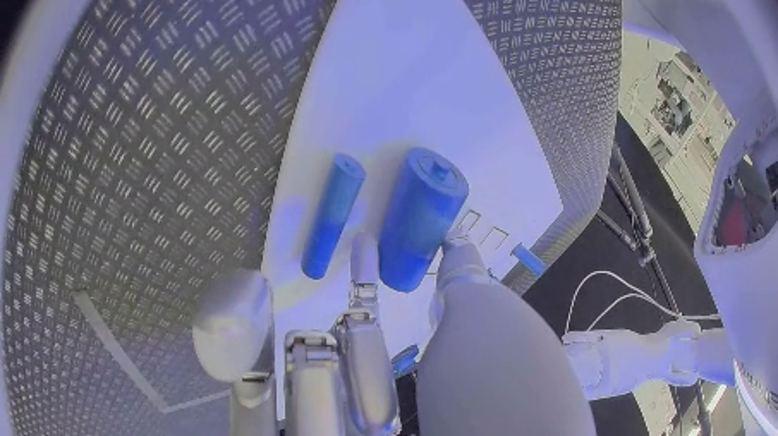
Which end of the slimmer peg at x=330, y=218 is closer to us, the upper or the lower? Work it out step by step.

Ends: lower x=307, y=276; upper x=355, y=161
Axis, upper to lower (right, down, forward): [-0.53, 0.73, 0.43]
Result: Upper.

